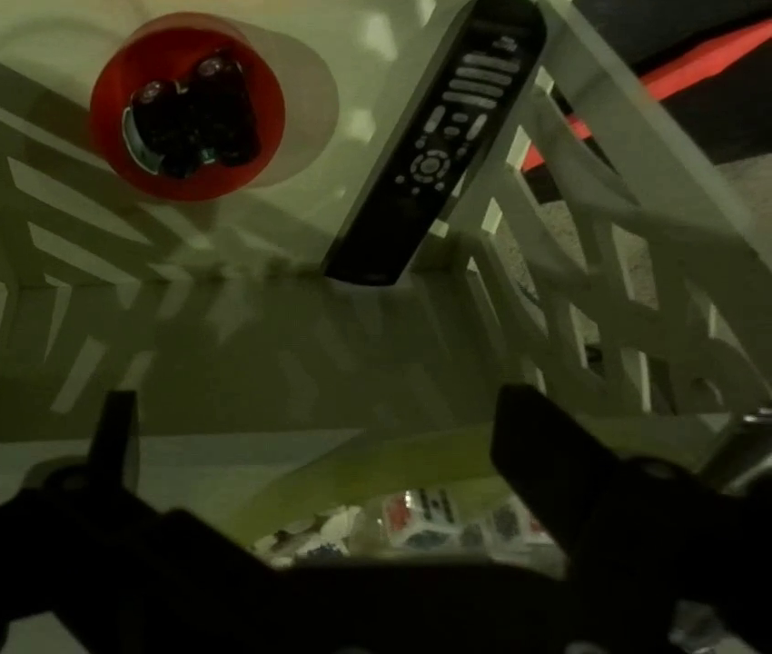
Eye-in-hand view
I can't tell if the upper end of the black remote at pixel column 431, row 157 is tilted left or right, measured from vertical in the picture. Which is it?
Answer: right
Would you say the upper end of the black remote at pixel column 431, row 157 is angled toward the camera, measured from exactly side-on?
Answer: yes
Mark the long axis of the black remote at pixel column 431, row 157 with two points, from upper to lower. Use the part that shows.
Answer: column 529, row 0 and column 349, row 289
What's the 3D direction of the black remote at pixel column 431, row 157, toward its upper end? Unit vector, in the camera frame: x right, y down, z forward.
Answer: (0.42, -0.58, -0.70)
